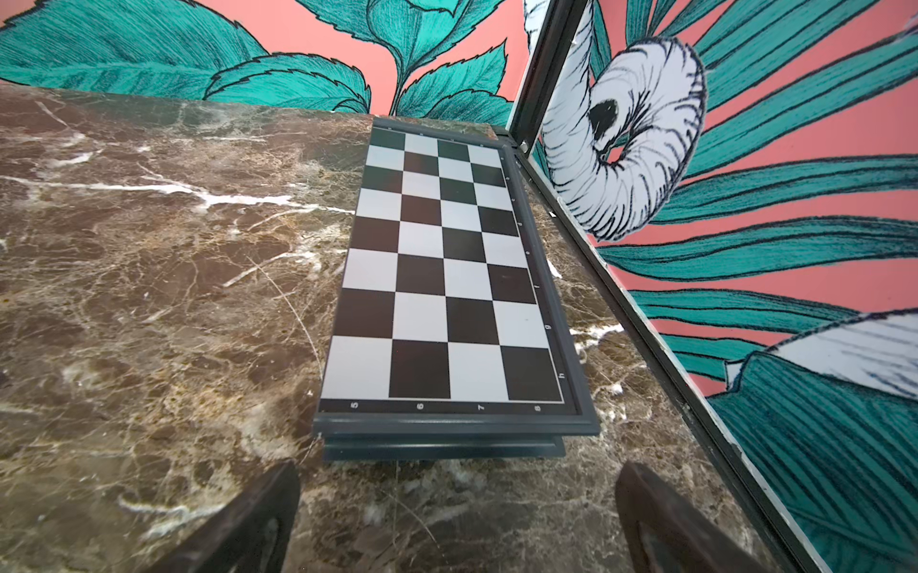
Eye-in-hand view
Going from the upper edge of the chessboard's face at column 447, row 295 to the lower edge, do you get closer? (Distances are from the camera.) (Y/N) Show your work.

Normal (right, down, forward): (0.20, -0.64, -0.74)
Result: Y

